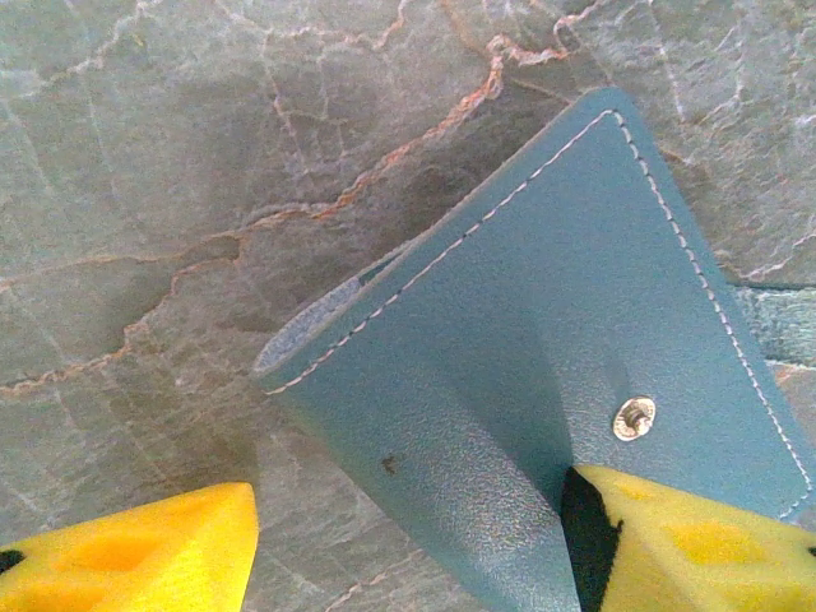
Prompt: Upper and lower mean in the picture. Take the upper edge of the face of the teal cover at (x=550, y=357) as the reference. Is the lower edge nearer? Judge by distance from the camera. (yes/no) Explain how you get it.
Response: Normal (right, down, forward): x=0.26, y=0.31, z=-0.91
Result: no

